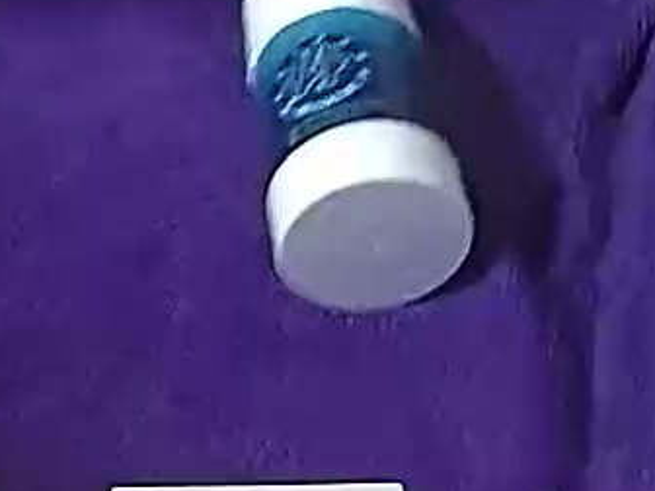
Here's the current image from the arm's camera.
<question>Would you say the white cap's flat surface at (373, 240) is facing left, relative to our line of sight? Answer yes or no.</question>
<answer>No.</answer>
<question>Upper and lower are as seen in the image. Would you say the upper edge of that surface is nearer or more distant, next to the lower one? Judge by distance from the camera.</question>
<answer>Nearer.</answer>
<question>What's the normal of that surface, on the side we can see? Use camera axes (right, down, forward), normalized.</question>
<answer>[0.11, 0.70, -0.71]</answer>
